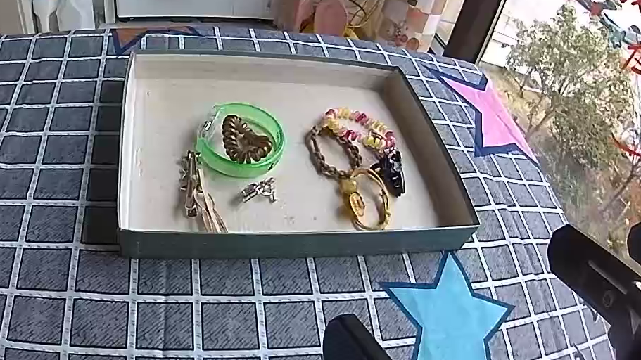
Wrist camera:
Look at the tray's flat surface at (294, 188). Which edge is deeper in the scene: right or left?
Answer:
the right edge
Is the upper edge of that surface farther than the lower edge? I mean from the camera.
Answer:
yep
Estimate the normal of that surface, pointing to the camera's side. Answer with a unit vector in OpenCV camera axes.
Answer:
x=0.28, y=-0.64, z=-0.72
